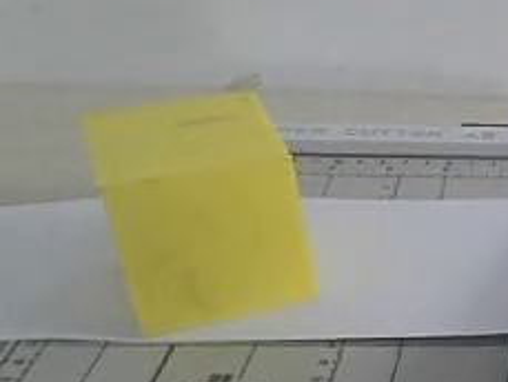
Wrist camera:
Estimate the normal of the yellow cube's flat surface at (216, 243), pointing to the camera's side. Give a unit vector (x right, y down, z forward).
[0.20, 0.43, -0.88]
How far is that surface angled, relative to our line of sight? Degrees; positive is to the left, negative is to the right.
-12
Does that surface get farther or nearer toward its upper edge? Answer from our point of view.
Nearer
